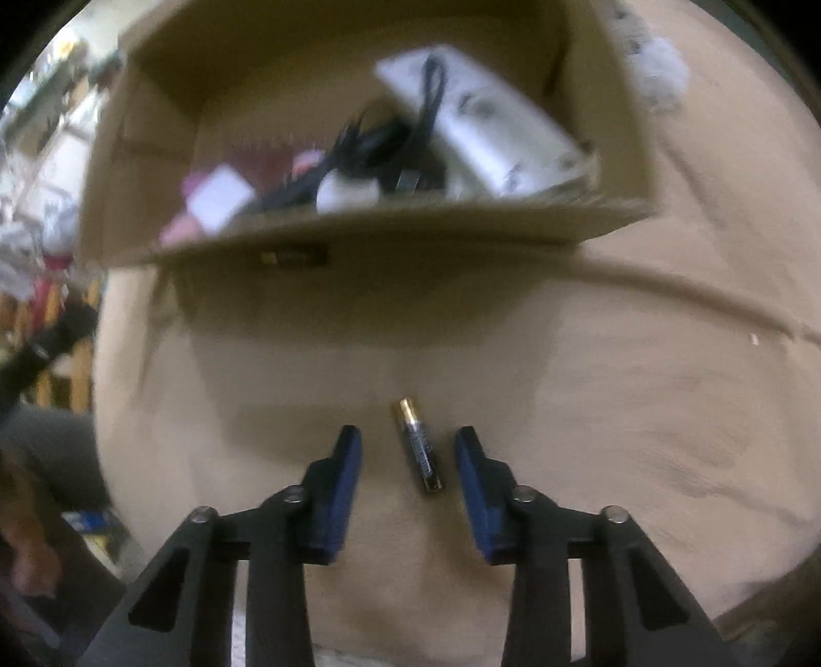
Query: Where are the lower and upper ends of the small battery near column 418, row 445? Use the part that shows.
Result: column 435, row 492 and column 401, row 398
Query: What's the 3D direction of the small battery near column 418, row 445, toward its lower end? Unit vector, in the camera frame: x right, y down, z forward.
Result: (0.34, 0.89, -0.31)
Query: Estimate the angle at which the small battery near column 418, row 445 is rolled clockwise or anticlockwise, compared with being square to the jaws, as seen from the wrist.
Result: 23° anticlockwise
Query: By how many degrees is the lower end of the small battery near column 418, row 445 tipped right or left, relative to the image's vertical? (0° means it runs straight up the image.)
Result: 20° right
